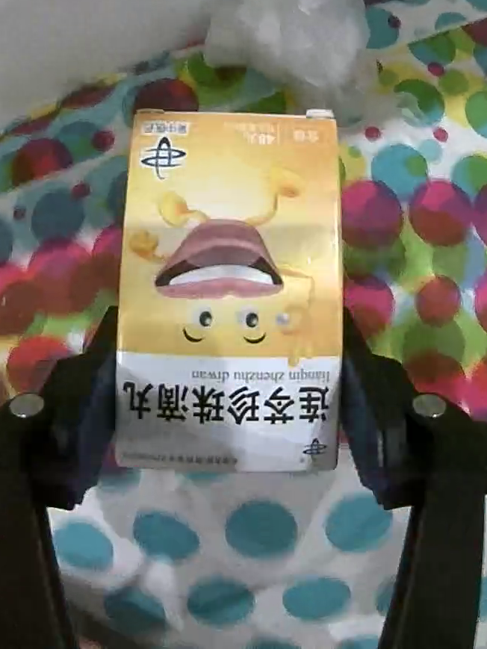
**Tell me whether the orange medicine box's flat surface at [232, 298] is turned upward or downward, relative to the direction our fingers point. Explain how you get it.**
Normal (right, down, forward): x=0.03, y=0.02, z=-1.00
Fingers: x=-0.04, y=-0.52, z=0.85
Result: Upward.

